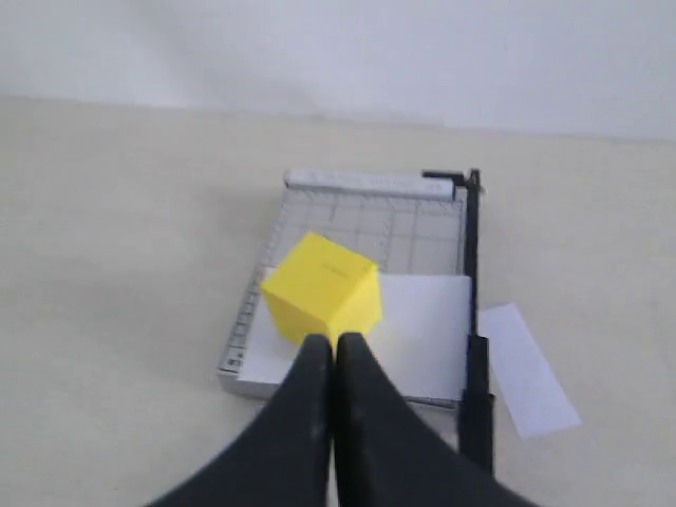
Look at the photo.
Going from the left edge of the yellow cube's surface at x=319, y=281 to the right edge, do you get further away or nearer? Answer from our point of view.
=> nearer
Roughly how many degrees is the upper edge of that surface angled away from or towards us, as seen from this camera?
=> 35° away
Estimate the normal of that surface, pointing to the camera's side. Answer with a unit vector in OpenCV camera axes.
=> (-0.11, -0.62, -0.78)
